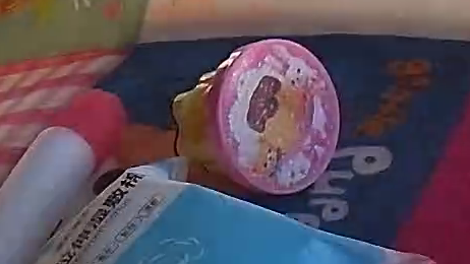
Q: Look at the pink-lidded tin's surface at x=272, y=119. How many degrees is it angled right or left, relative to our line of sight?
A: 42° right.
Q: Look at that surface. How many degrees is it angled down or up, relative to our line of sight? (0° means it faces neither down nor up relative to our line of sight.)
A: 10° up.
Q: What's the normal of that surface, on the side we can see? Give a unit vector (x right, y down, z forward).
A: [0.63, -0.12, -0.77]
